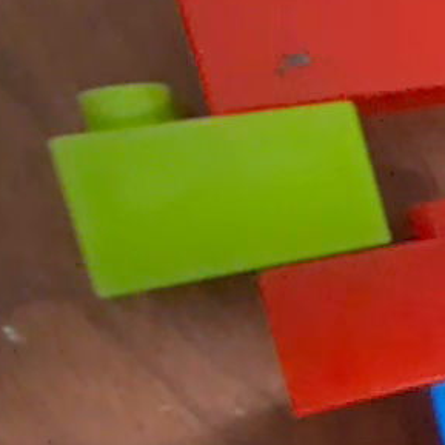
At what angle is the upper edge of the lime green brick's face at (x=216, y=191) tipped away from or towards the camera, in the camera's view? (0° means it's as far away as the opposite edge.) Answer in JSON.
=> {"direction": "away", "degrees": 2}
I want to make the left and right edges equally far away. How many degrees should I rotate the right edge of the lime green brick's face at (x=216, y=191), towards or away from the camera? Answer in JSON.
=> {"turn": "away", "degrees": 4}
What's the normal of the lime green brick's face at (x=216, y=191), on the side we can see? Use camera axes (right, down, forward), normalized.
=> x=-0.07, y=-0.01, z=-1.00
